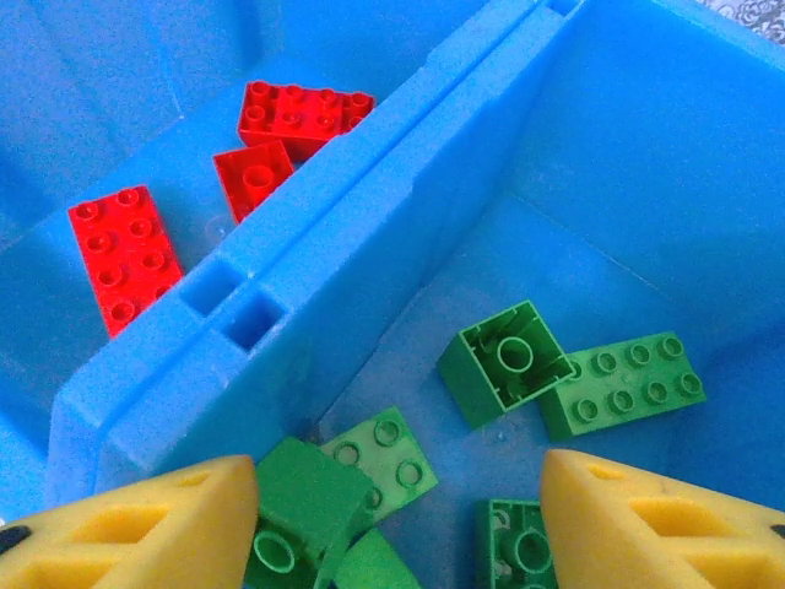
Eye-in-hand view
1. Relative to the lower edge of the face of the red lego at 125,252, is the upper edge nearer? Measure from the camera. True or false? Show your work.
Normal (right, down, forward): [0.07, -0.38, -0.92]
Result: False
